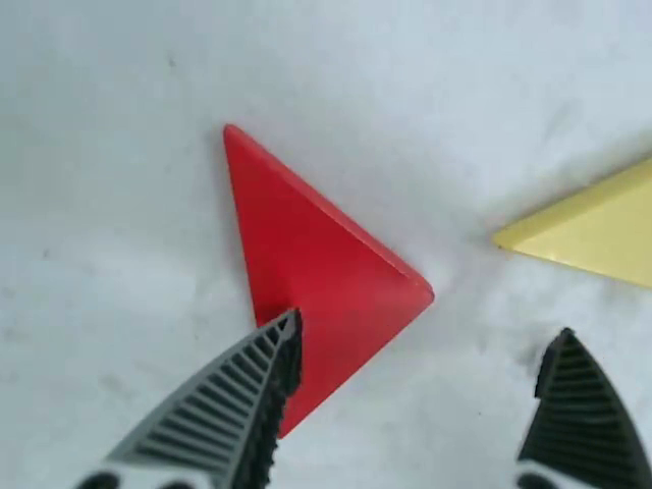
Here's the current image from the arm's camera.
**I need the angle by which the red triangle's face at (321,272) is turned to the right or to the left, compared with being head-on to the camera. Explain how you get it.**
Normal (right, down, forward): [-0.09, 0.42, -0.90]
Result: to the left by 6 degrees

